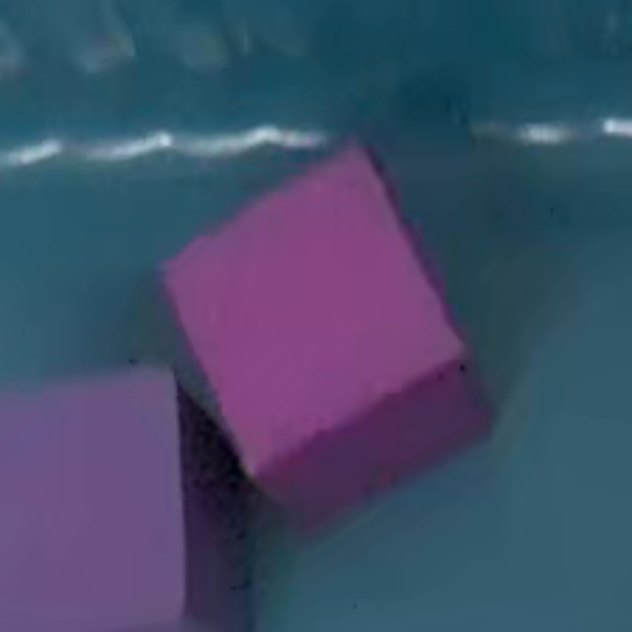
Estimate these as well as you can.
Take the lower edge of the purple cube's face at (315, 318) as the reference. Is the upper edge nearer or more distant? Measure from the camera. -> More distant
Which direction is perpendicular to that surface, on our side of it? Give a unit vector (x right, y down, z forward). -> [-0.22, -0.29, -0.93]
